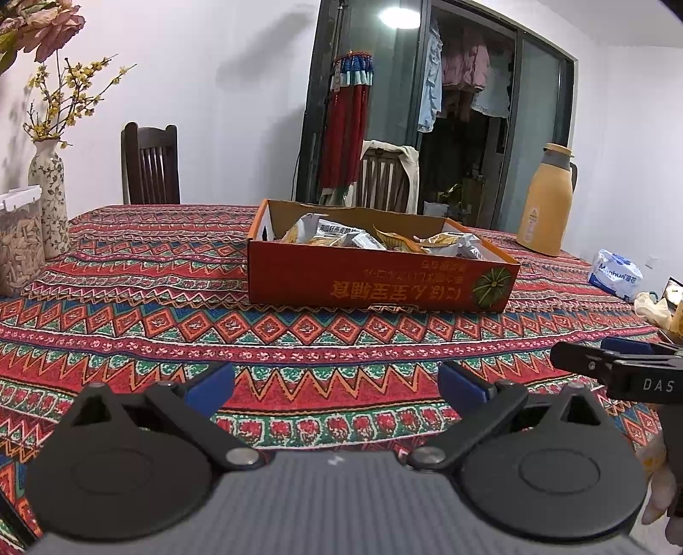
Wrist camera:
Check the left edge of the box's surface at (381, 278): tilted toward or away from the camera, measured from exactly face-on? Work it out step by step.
Normal (right, down, forward): x=0.14, y=0.47, z=-0.87
Result: Toward.
